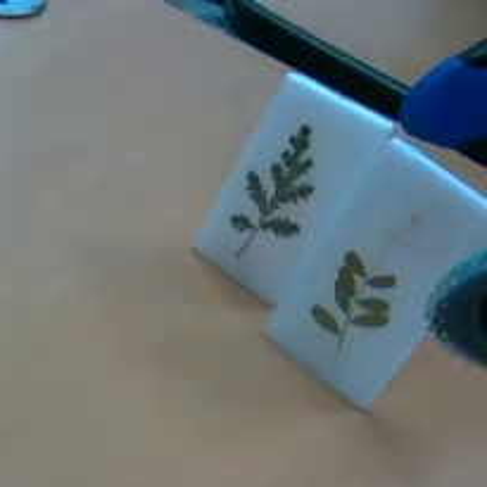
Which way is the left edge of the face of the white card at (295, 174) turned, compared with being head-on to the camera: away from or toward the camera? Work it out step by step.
Normal (right, down, forward): [-0.48, 0.06, -0.87]
Result: Away

